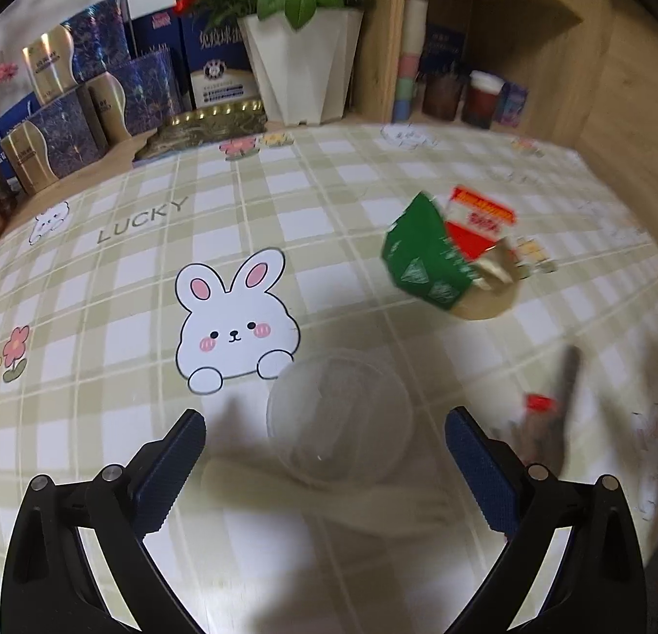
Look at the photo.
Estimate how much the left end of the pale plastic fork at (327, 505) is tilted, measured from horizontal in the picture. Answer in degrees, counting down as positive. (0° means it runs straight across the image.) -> -8
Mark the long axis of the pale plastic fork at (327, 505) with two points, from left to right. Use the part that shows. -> (202, 475) and (455, 513)
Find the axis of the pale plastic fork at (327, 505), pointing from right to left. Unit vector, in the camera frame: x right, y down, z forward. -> x=-0.99, y=-0.15, z=0.06
